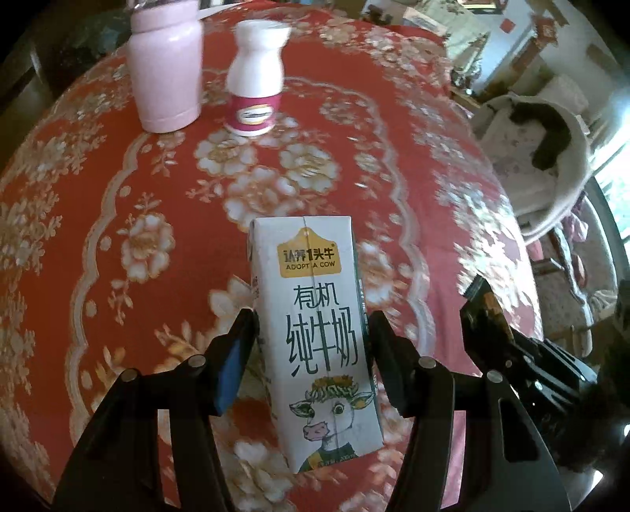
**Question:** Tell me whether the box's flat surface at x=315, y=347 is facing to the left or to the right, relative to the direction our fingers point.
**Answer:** right

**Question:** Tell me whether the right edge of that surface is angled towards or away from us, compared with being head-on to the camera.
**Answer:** away

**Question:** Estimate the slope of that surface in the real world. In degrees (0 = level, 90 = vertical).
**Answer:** 8°

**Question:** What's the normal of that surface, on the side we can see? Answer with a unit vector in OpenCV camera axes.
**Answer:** x=0.22, y=-0.26, z=-0.94

